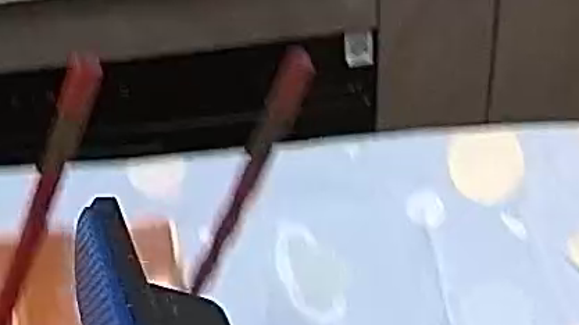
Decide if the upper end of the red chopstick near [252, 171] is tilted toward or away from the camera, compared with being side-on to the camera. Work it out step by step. Ends: upper [308, 49]; lower [191, 290]
Axis, lower to upper (right, down, forward): [0.42, -0.86, -0.28]
Result: Toward
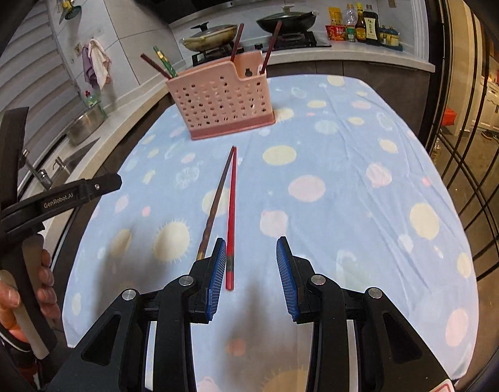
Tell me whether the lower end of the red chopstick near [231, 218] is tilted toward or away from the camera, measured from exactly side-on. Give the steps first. Ends: lower [229, 290]; upper [235, 146]
Axis, upper to lower (right, down, forward): [0.02, 0.76, -0.65]
Result: Toward
